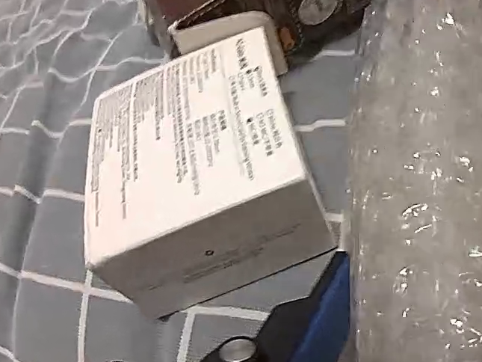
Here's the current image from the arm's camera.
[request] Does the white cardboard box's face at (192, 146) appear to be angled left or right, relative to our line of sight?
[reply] left
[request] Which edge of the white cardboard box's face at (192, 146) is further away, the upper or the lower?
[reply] the upper edge
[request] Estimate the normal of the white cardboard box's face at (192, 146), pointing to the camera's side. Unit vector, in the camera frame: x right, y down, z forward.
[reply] (-0.37, -0.52, -0.77)
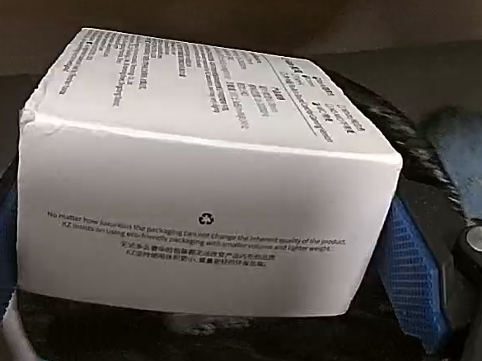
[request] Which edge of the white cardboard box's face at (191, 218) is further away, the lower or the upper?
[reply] the lower edge
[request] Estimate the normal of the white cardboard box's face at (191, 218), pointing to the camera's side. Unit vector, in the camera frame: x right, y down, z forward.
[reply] (0.14, 0.44, -0.89)
